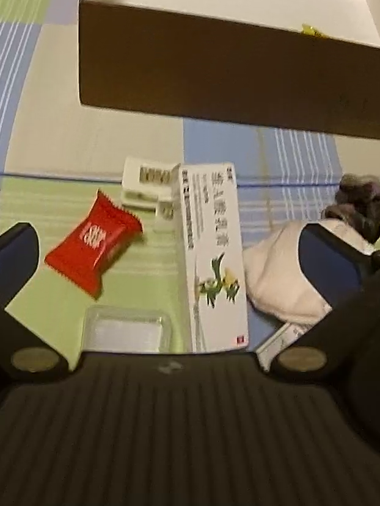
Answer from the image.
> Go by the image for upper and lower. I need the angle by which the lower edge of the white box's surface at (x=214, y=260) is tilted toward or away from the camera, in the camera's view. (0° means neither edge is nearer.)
2 degrees away.
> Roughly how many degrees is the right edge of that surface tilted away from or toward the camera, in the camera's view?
16 degrees away.
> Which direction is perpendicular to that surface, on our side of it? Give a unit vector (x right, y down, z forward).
(0.22, 0.03, -0.97)
